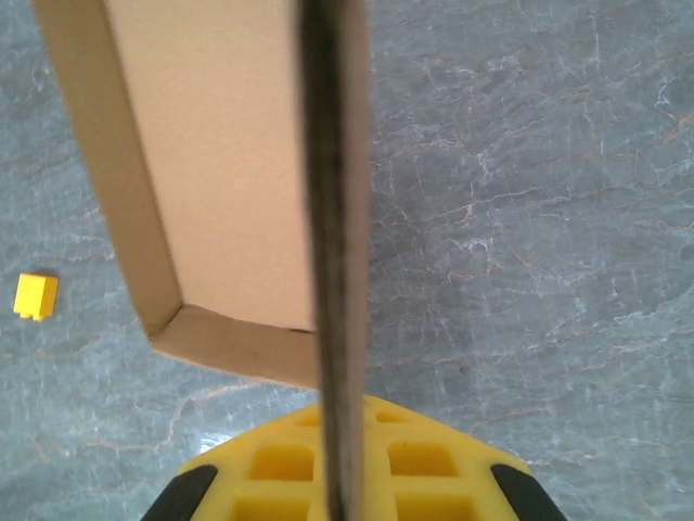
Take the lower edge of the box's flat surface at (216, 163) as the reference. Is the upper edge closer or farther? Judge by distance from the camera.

Closer.

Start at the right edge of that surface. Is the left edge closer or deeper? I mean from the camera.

Deeper.

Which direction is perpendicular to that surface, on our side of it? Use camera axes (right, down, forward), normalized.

x=-0.24, y=0.55, z=-0.80

